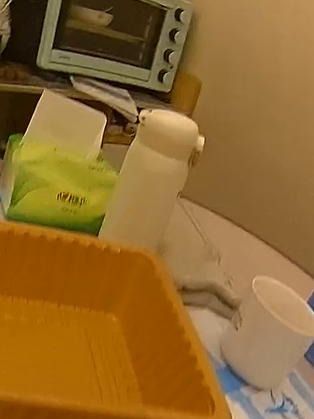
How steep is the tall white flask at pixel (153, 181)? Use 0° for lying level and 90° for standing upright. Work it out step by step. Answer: Ends: lower (125, 250); upper (178, 112)
Axis, upper to lower (right, down, forward): [-0.39, 0.86, 0.34]
Up: [0.37, -0.86, -0.34]
Result: 89 deg.
